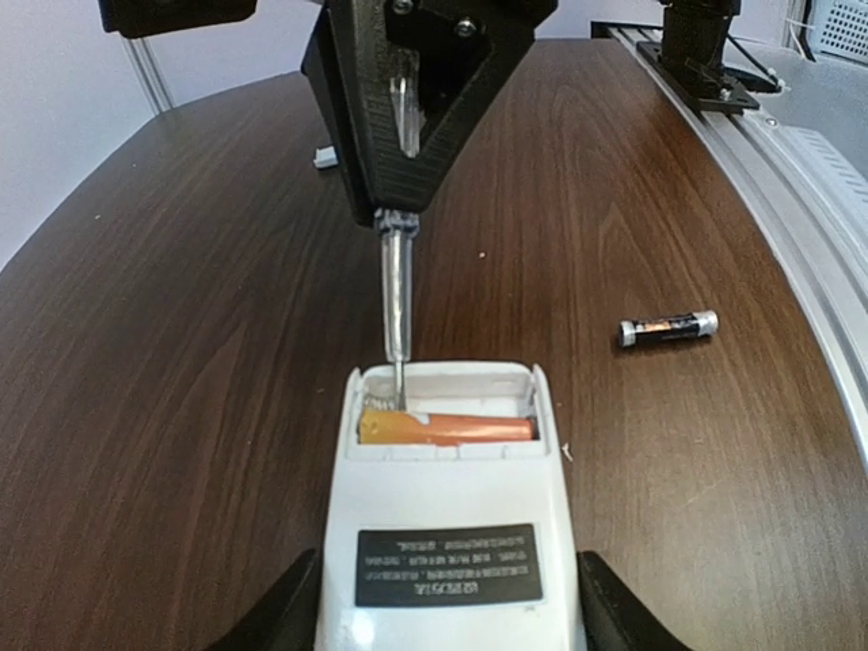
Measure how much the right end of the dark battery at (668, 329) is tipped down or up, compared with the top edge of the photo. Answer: 8 degrees up
